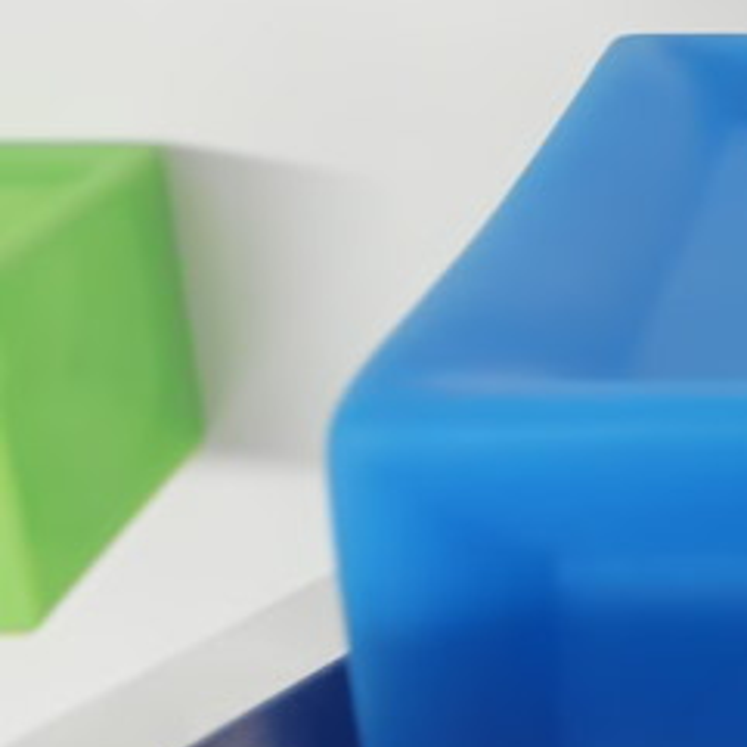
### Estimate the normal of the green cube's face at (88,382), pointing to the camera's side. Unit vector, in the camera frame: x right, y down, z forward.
x=0.93, y=0.06, z=-0.37

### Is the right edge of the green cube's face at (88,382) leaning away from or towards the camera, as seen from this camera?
away

